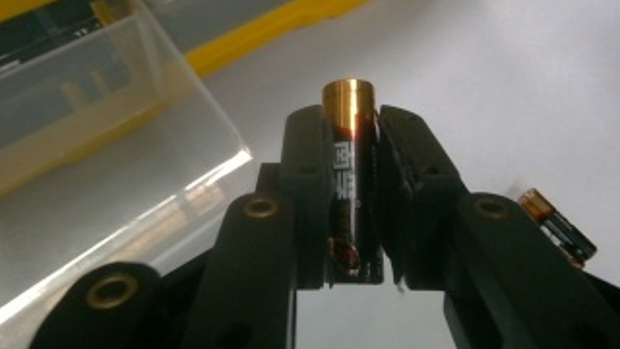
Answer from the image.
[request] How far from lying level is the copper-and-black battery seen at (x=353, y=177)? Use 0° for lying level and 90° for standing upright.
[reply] 4 degrees
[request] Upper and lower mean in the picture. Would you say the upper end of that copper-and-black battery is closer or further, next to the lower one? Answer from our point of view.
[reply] Further
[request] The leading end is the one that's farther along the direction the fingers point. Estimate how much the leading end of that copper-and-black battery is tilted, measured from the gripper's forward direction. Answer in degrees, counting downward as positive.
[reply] -43
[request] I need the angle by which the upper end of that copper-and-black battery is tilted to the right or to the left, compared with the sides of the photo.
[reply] 1 degree left
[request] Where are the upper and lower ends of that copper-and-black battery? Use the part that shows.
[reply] (x=351, y=80) and (x=355, y=282)
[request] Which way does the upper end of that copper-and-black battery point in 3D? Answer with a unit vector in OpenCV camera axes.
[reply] [0.03, -0.93, 0.36]
